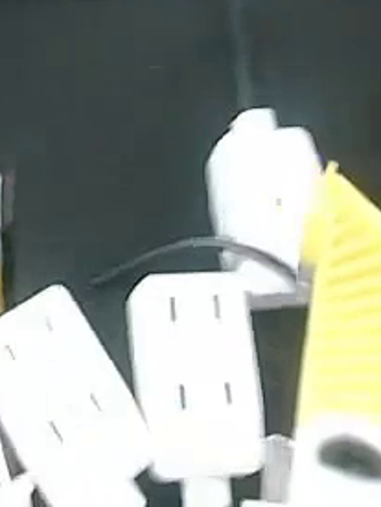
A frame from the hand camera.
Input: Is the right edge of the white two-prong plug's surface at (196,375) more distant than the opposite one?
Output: yes
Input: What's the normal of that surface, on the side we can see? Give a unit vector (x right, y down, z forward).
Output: (0.20, -0.24, -0.95)
